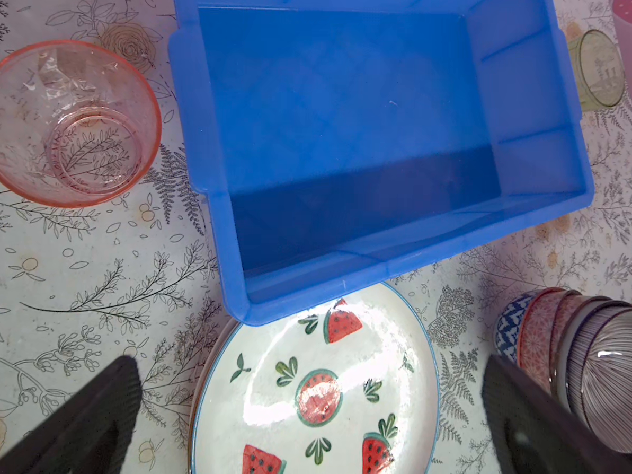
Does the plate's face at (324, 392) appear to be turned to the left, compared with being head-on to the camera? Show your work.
Normal (right, down, forward): x=0.39, y=0.05, z=-0.92
Result: no

